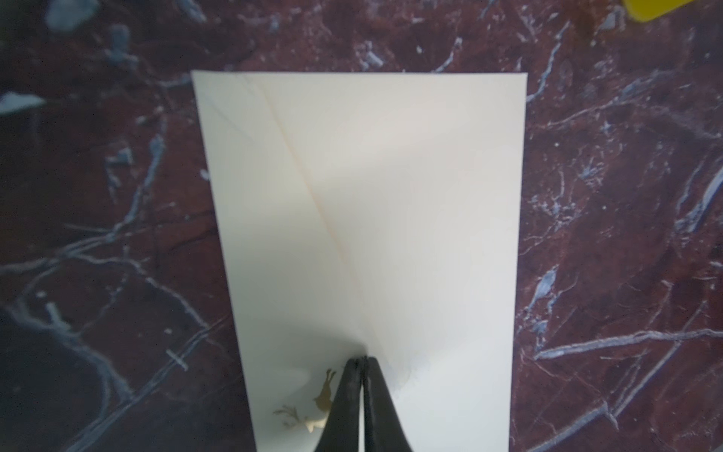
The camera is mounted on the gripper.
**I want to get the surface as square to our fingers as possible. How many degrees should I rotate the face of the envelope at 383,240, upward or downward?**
Turn it 17 degrees down

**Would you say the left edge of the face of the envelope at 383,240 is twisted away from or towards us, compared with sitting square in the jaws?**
Towards

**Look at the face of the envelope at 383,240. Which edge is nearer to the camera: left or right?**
Left

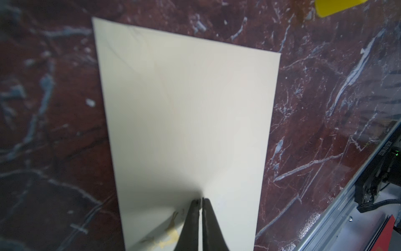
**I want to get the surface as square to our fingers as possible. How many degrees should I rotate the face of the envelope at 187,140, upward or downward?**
Turn it 12 degrees down

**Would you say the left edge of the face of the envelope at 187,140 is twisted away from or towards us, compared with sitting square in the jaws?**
Towards

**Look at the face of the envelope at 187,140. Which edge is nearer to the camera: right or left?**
Left

